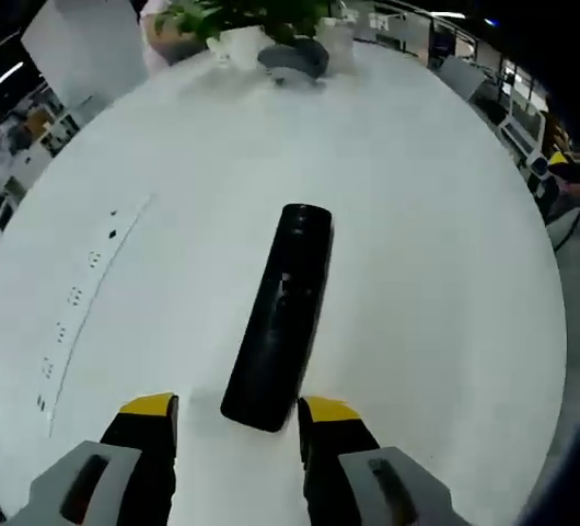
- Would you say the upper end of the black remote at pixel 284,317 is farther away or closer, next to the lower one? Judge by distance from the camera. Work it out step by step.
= Ends: upper 309,205; lower 250,426
Axis, lower to upper (right, down, forward): [0.22, -0.87, 0.44]
Result: Farther away
